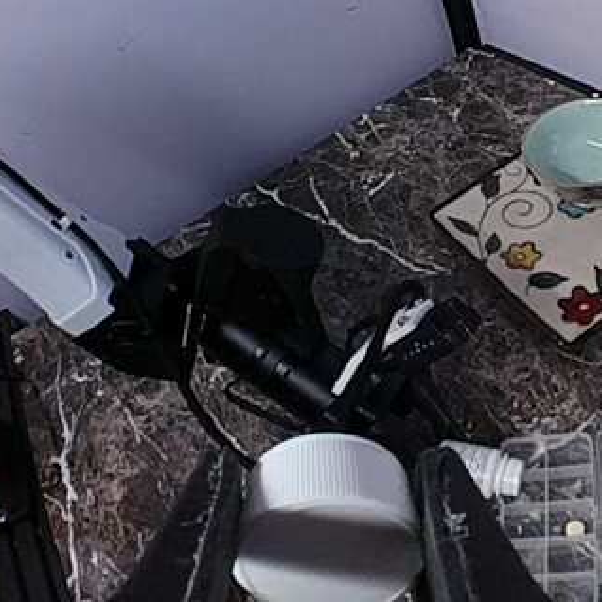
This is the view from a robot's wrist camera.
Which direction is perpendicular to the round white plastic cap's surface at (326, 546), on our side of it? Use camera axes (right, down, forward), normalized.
x=-0.02, y=0.49, z=-0.87
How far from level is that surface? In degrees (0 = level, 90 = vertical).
71 degrees
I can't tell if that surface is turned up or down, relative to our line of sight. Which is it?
down
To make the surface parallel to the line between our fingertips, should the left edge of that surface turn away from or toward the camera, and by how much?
turn it 1 degree away from the camera
